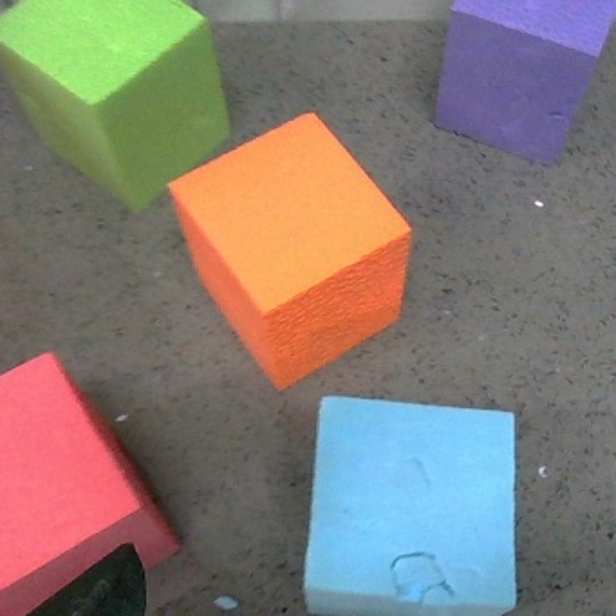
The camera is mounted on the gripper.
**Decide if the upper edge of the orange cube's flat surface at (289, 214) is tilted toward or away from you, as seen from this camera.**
Away from me

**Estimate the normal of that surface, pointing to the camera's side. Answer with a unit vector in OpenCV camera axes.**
[-0.01, -0.52, -0.85]

